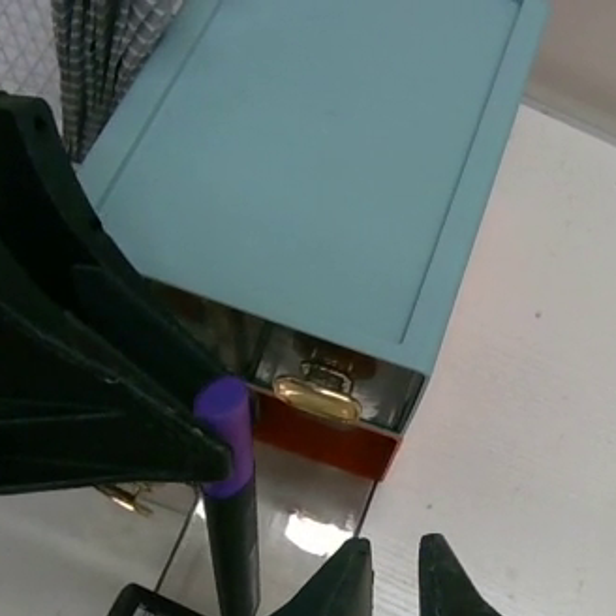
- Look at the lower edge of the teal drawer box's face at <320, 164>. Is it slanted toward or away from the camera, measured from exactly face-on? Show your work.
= Normal (right, down, forward): [0.05, -0.52, -0.85]
Result: Toward the camera.
